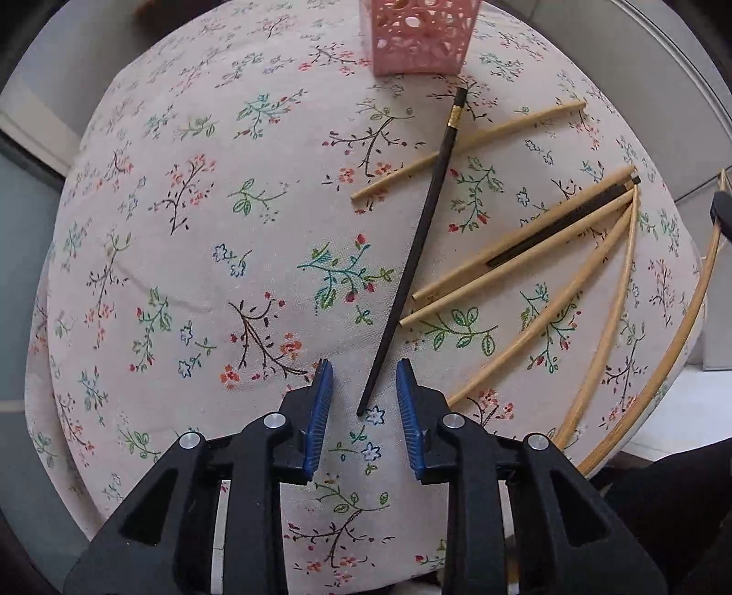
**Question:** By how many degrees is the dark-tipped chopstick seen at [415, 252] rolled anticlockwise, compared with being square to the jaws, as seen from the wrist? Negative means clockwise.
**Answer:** -20

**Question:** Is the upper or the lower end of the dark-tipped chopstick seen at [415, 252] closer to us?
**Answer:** lower

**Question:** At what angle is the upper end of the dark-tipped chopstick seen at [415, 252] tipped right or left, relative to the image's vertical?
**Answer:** 18 deg right

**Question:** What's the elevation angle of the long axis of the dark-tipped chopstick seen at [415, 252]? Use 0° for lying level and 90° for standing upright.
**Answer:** 1 deg

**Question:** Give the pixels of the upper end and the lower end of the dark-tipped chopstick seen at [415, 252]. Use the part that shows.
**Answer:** [462, 88] and [359, 416]

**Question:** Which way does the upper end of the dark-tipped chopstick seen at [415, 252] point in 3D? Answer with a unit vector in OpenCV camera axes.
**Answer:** (0.33, -0.94, 0.13)

